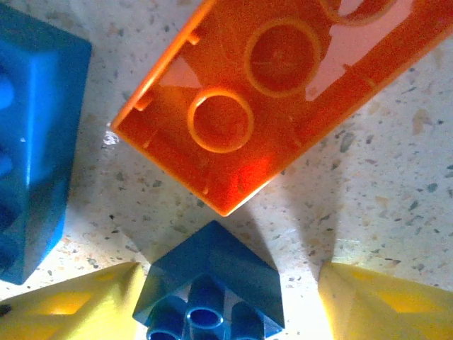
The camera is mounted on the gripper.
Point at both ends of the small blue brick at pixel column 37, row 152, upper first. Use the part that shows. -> column 50, row 21 and column 25, row 283
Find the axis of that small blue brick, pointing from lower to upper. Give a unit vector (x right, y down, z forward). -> x=0.40, y=-0.79, z=-0.46
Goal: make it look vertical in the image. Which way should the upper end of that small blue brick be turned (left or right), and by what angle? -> Turn it 5° left
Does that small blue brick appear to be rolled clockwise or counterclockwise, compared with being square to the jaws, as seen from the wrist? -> Clockwise
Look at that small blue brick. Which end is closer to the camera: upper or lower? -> Upper
